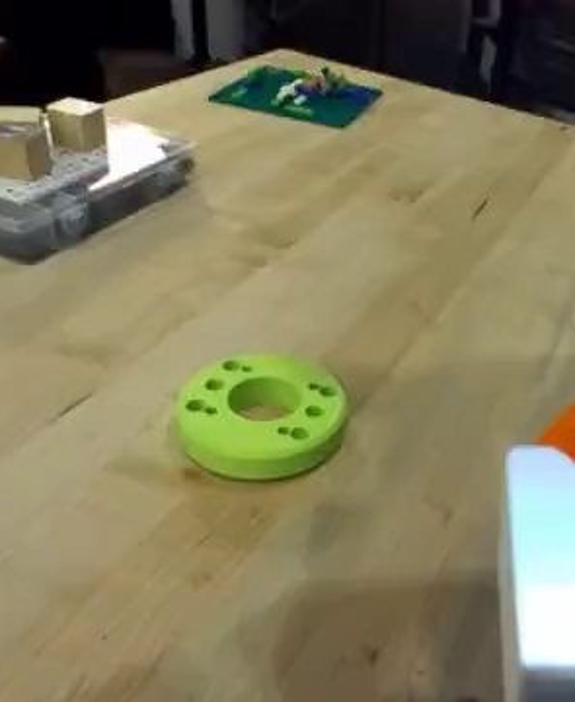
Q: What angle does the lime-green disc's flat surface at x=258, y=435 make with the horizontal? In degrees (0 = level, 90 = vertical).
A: 0°
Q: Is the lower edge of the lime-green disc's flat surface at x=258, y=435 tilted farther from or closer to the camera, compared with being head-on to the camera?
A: closer
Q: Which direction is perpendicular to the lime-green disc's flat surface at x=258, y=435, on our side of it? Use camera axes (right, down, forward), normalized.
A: x=0.01, y=-0.80, z=-0.60
